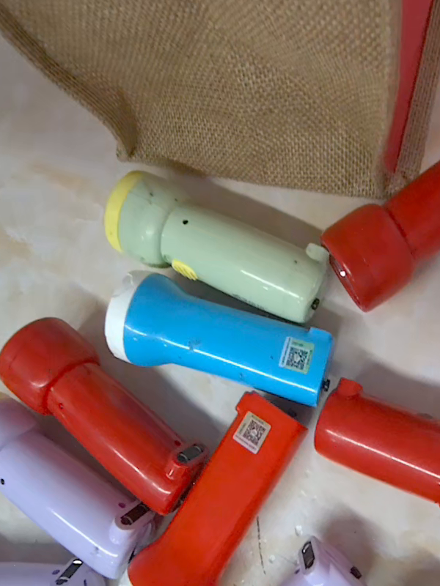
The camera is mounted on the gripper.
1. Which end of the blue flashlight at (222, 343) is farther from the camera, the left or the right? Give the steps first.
Ends: right (326, 377); left (108, 306)
Axis, left to right (right, down, forward): [0.92, 0.26, -0.30]
Result: Left.
